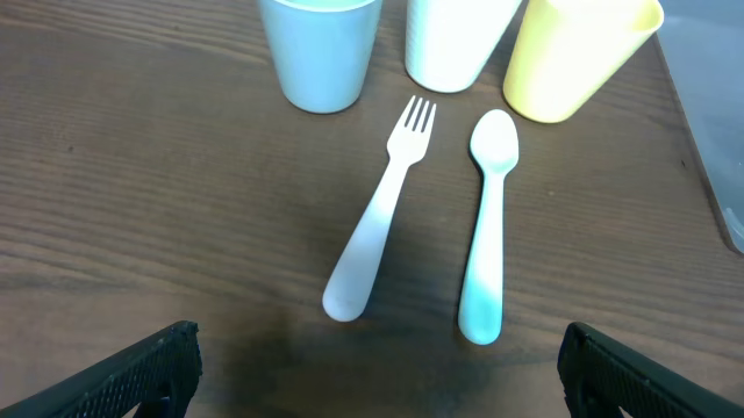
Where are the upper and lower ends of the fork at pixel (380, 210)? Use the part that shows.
(423, 99) and (337, 320)
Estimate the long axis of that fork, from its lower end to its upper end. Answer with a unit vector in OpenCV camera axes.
[0.32, -0.78, 0.53]
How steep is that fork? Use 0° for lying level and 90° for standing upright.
0 deg
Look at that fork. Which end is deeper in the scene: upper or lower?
Upper
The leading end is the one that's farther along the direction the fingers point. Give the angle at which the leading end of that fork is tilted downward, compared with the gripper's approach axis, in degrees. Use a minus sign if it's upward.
-30
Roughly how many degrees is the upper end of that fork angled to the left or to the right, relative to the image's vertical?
21 deg right
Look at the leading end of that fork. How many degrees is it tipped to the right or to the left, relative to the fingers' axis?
20 deg right
